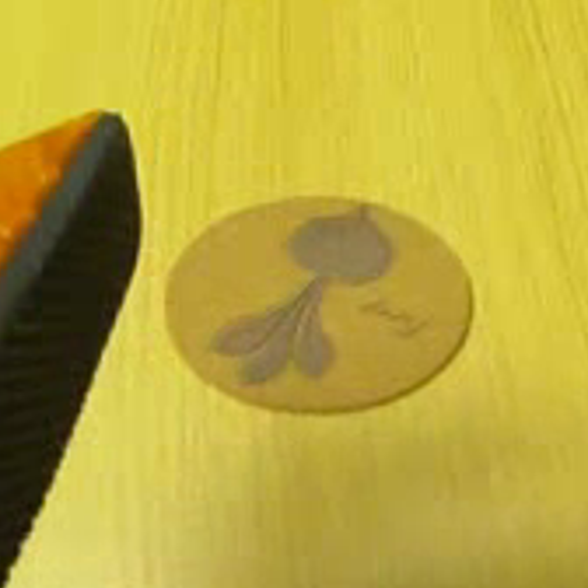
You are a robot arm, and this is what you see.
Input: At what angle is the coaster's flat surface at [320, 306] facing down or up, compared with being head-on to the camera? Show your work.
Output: Normal (right, down, forward): [-0.10, -0.46, -0.89]
Result: 26 degrees up
